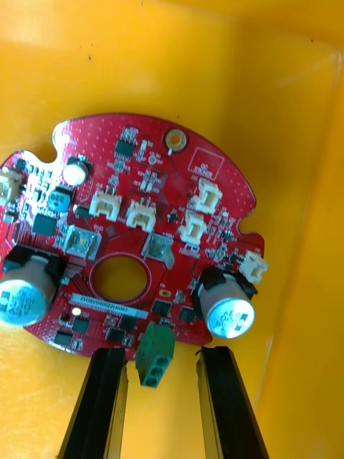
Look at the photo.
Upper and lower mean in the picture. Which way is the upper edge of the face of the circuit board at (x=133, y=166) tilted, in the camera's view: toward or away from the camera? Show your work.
Normal (right, down, forward): (0.13, 0.39, -0.91)
Result: Toward
